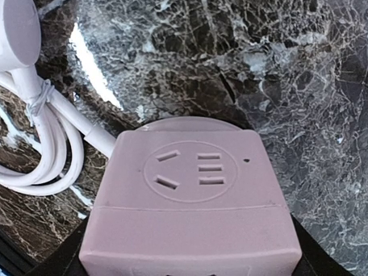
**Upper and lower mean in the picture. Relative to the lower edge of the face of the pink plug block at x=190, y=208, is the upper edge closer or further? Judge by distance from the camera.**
further

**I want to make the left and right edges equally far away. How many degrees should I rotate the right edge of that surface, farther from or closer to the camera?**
0°

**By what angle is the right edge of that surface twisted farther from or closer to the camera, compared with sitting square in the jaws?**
1° farther

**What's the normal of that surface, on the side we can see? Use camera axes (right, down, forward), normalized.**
x=-0.01, y=-0.80, z=-0.60

